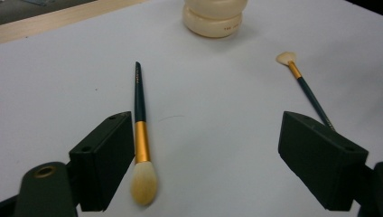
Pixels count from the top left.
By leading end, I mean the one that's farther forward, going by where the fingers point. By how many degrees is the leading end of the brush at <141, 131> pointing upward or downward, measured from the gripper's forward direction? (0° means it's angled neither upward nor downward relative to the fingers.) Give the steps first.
Ends: upper <137, 62>; lower <146, 204>
Axis, lower to upper (right, down, forward): x=-0.21, y=-0.76, z=0.62
Fingers: x=0.00, y=-0.32, z=0.95
Result: Upward by 32 deg
